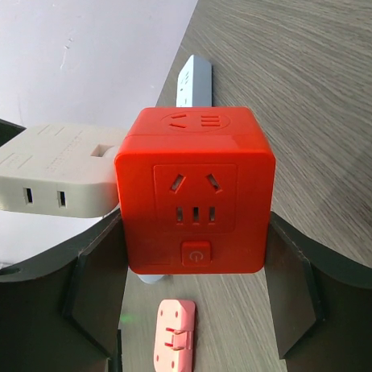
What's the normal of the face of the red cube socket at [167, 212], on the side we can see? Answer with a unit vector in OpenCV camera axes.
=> x=-0.03, y=0.46, z=-0.89
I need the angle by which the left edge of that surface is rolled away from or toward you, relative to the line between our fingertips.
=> 1 deg toward
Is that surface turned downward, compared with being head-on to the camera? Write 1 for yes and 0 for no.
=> 1
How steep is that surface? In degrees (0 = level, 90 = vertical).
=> 75 deg
